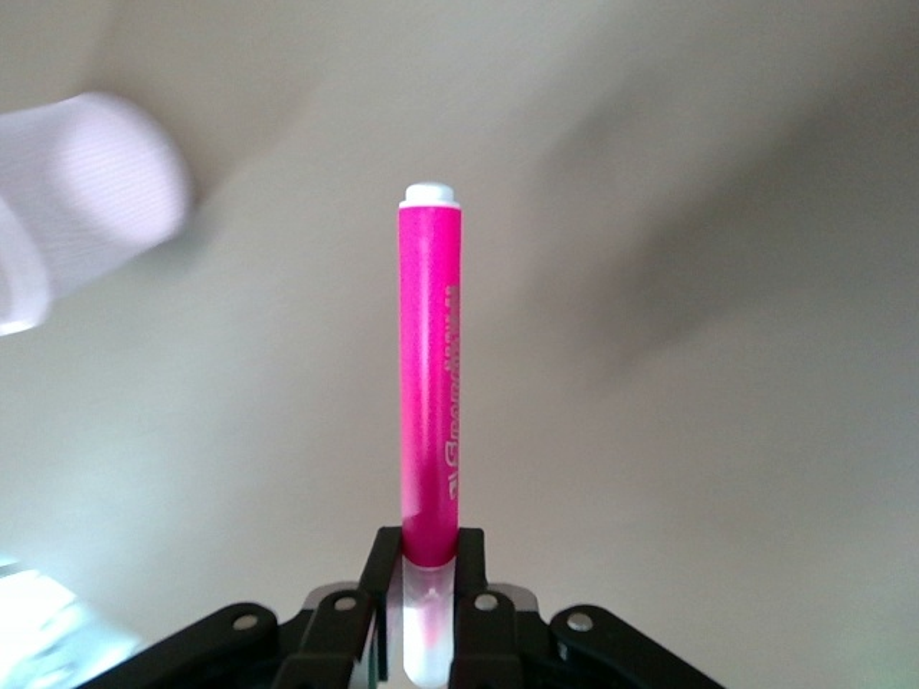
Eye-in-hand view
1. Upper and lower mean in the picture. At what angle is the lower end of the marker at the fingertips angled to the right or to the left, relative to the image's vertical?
0°
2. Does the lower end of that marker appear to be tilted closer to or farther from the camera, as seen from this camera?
farther
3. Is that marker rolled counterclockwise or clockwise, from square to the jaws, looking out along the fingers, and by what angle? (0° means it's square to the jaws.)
CW by 2°
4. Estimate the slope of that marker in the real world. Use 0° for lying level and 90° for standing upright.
23°
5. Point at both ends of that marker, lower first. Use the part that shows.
x=429, y=687 and x=430, y=182
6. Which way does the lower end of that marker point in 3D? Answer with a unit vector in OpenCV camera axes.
(-0.01, 0.98, 0.20)
